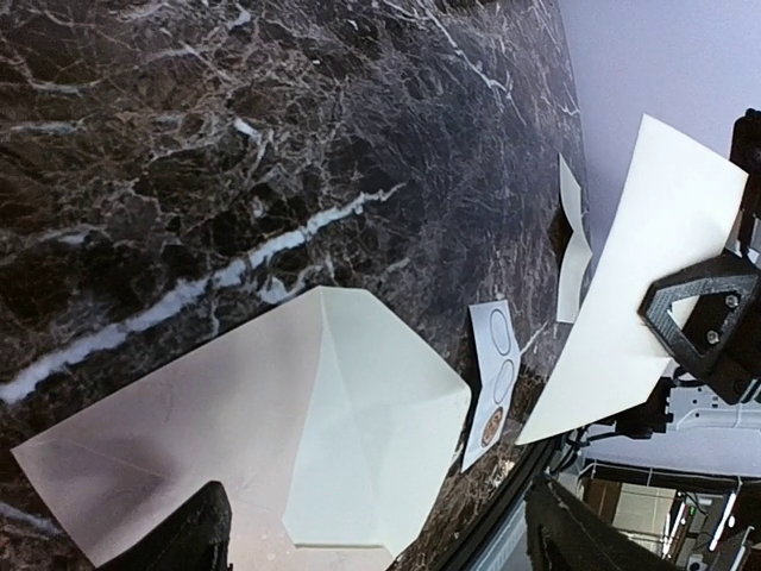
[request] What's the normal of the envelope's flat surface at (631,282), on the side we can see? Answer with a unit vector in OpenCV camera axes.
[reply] (0.26, 0.48, -0.84)
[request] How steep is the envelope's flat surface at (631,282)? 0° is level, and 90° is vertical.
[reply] 43 deg
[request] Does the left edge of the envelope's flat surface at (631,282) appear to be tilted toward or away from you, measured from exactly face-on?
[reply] Toward
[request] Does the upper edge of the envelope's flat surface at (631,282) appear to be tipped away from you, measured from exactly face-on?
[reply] Nope
